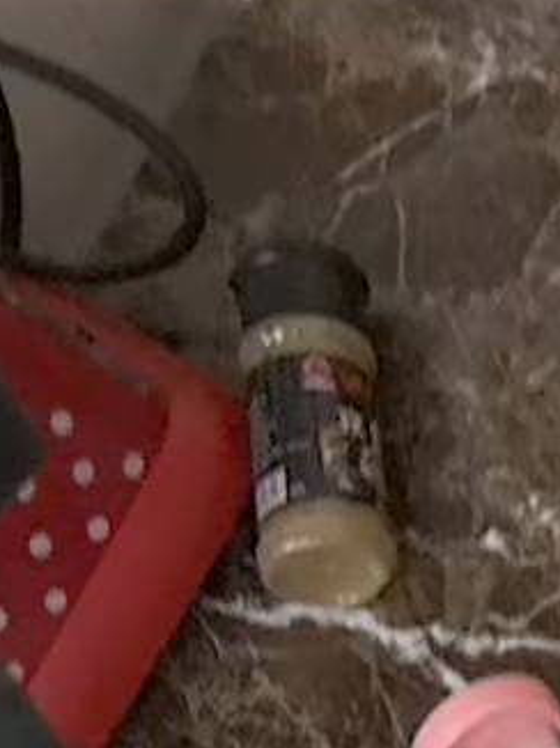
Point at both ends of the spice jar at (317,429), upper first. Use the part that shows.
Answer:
(298,241) and (335,608)
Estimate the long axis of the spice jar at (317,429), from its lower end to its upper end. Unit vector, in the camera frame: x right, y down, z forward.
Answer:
(-0.03, -0.84, 0.55)
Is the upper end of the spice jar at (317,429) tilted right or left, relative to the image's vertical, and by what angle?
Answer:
6° left.
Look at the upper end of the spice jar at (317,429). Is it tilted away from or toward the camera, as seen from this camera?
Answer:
Away.
